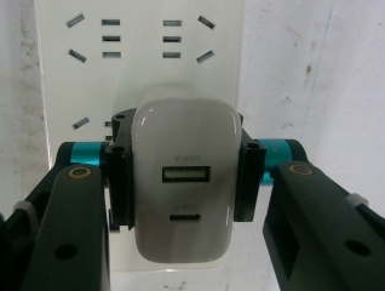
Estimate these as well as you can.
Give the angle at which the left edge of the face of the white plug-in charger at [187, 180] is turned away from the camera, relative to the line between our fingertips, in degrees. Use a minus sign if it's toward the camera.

0

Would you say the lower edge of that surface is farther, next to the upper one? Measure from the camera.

yes

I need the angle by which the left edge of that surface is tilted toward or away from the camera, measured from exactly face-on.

toward by 8 degrees

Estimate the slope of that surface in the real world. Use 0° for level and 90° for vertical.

3 degrees

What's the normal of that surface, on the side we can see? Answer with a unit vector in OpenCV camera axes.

[0.15, 0.27, -0.95]

